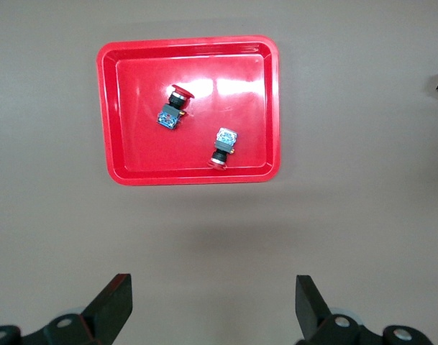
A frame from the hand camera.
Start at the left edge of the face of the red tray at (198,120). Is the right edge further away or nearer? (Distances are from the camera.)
nearer
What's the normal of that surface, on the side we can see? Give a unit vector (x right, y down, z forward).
(-0.08, 0.15, -0.99)
